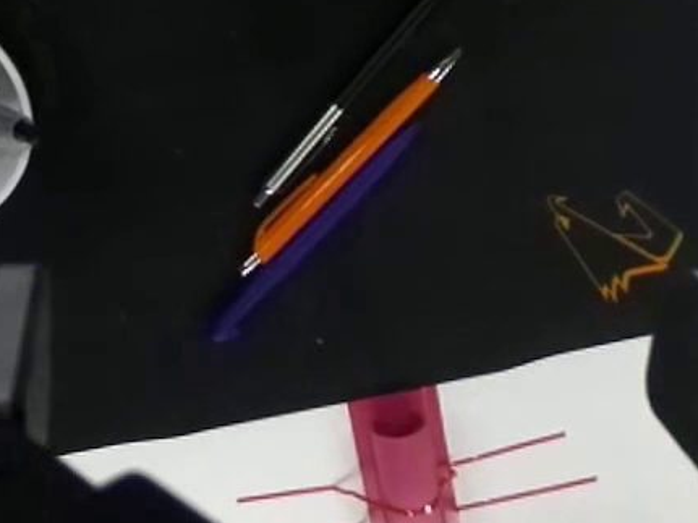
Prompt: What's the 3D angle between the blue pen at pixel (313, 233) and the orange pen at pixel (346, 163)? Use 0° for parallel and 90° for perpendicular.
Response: 2°

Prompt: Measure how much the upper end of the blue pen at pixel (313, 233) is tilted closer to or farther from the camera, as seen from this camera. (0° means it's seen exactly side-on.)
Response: 11° closer

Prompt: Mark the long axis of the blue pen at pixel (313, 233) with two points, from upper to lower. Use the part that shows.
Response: (418, 126) and (210, 337)

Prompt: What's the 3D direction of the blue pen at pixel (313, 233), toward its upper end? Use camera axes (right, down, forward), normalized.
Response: [0.69, -0.70, -0.19]

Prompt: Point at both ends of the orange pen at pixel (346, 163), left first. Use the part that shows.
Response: (237, 271) and (461, 51)

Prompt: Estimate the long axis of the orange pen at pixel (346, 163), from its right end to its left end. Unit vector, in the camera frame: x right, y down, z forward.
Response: [-0.71, 0.69, 0.17]

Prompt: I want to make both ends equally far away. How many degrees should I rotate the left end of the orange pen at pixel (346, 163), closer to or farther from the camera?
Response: turn it 6° closer to the camera

